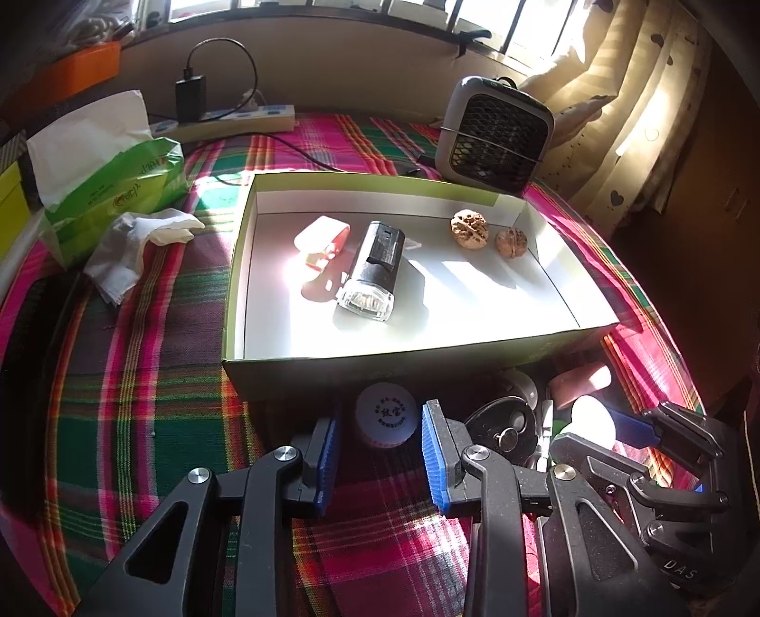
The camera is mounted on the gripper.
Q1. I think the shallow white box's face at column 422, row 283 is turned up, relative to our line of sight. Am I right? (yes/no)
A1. yes

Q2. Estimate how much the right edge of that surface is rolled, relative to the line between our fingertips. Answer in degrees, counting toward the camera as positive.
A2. -11

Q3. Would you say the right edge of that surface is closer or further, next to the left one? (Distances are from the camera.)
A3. further

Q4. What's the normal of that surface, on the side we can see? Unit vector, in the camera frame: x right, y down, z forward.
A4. [0.21, -0.61, -0.76]

